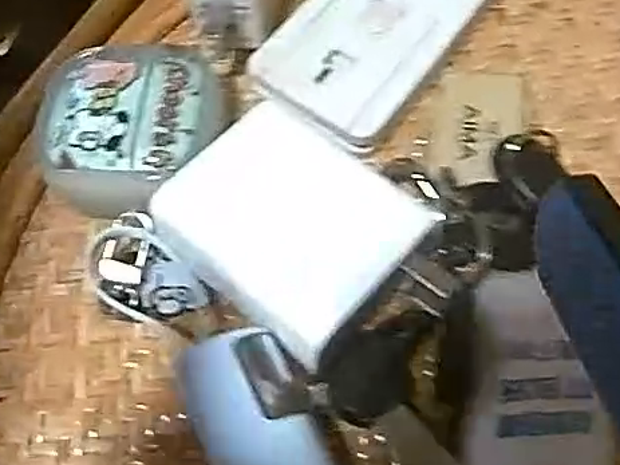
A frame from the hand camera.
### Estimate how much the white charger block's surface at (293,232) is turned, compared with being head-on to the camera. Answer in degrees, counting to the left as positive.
1

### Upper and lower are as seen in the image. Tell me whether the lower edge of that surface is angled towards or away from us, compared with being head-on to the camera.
Towards

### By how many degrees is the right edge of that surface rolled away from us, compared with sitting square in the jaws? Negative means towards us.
-5

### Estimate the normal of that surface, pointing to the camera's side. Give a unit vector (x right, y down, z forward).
x=-0.01, y=-0.41, z=-0.91

